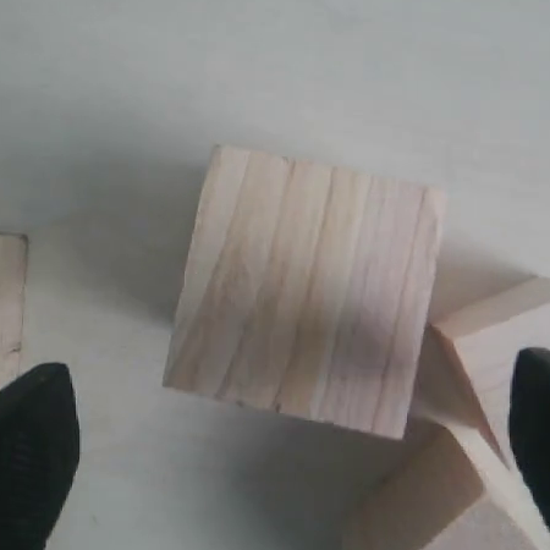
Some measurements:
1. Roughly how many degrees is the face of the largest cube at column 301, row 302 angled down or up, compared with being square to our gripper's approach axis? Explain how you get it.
Normal (right, down, forward): [-0.07, 0.03, -1.00]
Fingers: [0.00, -0.41, 0.91]
Result: 23° up
